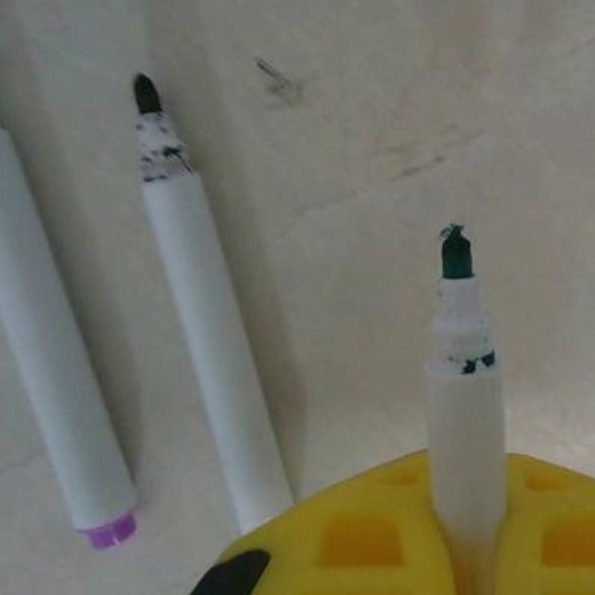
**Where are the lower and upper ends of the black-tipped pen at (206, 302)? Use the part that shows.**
(270, 521) and (141, 75)

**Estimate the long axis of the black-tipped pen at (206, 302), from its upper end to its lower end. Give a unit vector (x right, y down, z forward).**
x=0.23, y=0.95, z=0.23

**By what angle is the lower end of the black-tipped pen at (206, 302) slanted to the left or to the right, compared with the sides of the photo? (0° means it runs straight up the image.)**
right by 16°

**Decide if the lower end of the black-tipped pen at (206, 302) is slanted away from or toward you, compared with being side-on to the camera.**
away

